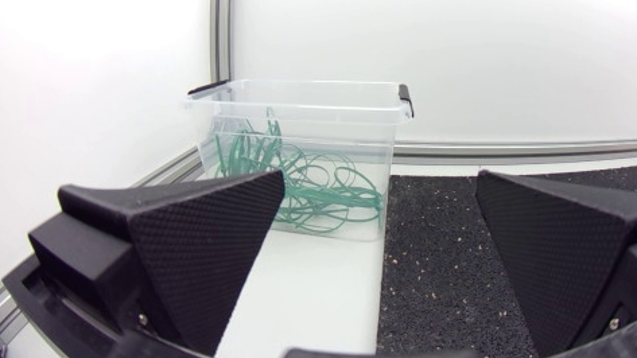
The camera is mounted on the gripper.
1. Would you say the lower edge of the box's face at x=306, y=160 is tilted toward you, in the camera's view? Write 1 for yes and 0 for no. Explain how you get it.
Normal (right, down, forward): [-0.25, 0.56, -0.79]
Result: 0
